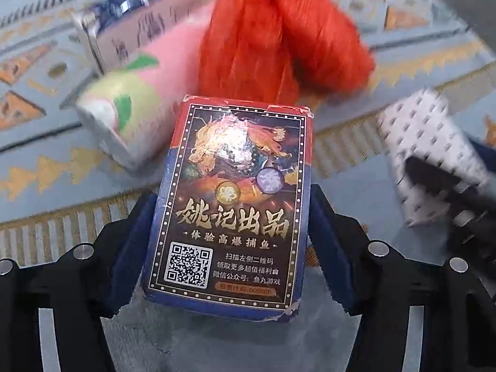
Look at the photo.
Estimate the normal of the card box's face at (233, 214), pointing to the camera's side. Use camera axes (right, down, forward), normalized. x=0.00, y=-0.34, z=-0.94
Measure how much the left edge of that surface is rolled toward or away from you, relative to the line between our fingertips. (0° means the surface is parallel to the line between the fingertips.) 3 degrees away from me
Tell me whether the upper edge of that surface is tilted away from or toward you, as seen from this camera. away from me
